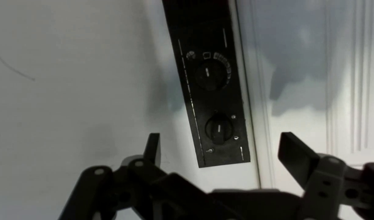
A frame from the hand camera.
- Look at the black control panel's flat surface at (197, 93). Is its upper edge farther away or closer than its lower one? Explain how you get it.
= Normal (right, down, forward): [-0.08, 0.31, -0.95]
Result: closer
